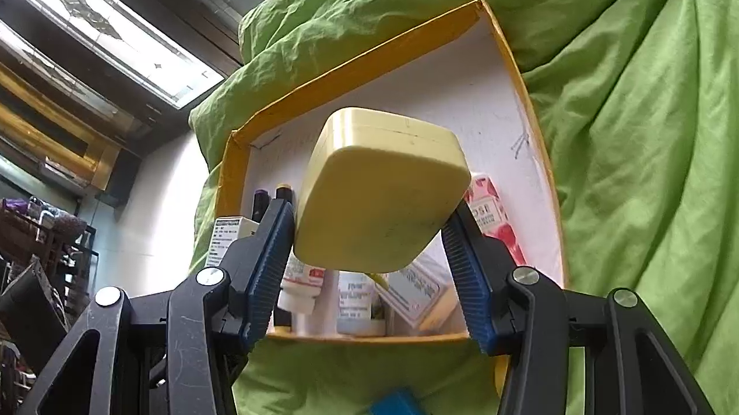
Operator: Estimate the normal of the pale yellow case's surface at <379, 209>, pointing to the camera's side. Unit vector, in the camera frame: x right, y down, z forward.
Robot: x=0.05, y=0.77, z=-0.64
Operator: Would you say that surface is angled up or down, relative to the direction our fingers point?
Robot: Down
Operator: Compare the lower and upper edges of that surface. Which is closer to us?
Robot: Upper
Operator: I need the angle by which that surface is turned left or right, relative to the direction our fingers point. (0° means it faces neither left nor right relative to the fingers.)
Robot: Right by 2 deg
